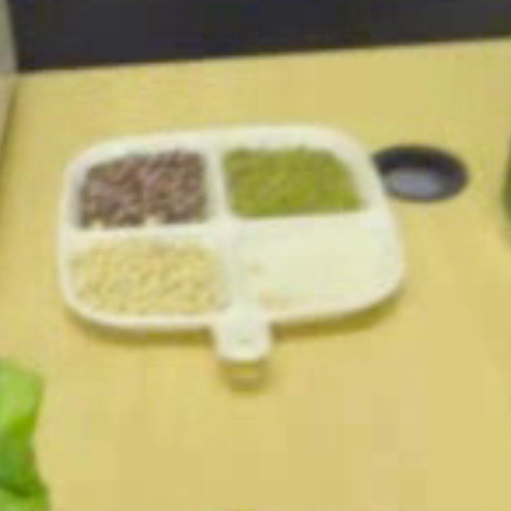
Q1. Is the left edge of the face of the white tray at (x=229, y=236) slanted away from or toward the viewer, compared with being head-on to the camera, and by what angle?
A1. 6° toward.

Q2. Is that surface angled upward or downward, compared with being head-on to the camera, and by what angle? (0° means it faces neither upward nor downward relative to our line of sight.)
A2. 52° up.

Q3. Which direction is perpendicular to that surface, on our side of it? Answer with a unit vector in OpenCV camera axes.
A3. x=0.08, y=-0.78, z=-0.62

